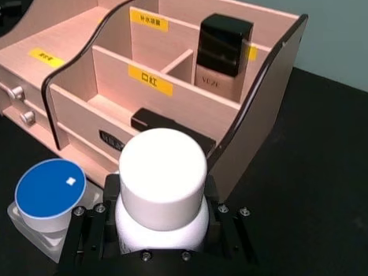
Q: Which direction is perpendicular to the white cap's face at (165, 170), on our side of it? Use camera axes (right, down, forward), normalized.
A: (0.03, -0.66, -0.75)
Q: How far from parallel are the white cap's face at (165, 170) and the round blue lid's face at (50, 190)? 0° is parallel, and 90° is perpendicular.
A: 2°
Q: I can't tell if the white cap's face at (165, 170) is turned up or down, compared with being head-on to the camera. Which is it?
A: up
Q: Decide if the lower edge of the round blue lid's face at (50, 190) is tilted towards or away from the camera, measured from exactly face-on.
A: towards
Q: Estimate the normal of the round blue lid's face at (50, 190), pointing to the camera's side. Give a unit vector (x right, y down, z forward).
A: (0.03, -0.68, -0.73)
